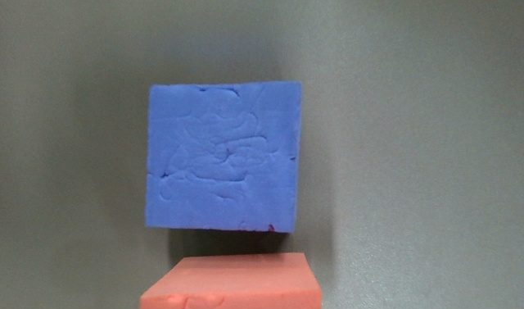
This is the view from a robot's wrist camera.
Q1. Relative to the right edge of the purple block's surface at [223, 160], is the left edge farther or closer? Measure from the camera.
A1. Farther

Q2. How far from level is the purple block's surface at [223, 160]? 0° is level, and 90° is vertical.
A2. 2 degrees

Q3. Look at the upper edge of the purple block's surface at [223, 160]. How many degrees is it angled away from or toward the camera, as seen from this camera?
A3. Away by 6 degrees

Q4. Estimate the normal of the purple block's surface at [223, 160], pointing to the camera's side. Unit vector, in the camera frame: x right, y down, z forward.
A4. [-0.13, -0.11, -0.98]

